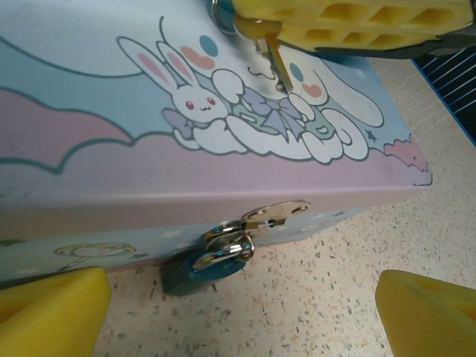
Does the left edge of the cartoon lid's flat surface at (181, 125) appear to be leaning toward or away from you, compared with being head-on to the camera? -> toward
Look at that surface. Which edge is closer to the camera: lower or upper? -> lower
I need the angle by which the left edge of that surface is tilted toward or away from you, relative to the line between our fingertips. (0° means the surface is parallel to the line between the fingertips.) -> toward by 32 degrees
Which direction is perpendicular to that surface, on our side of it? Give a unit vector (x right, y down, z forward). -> (0.51, -0.42, -0.75)
